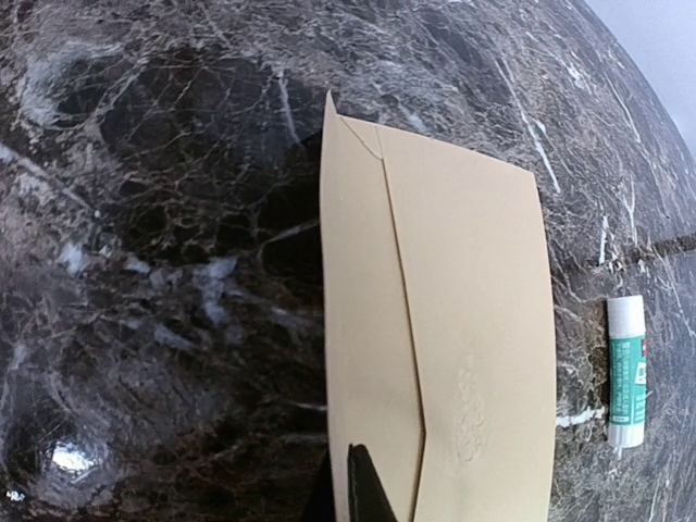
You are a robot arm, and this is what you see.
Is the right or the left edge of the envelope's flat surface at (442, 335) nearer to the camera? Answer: Left
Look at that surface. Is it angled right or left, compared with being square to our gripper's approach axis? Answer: Right
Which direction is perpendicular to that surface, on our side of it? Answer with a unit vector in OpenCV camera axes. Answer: [0.42, -0.19, -0.89]
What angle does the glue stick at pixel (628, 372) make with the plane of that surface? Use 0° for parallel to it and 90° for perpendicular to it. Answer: 0 degrees
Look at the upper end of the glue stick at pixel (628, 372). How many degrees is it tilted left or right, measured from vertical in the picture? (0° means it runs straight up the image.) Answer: 0 degrees
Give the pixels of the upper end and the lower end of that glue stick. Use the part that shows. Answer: (624, 297) and (625, 448)
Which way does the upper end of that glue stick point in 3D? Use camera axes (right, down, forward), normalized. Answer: [-0.04, -0.98, 0.19]
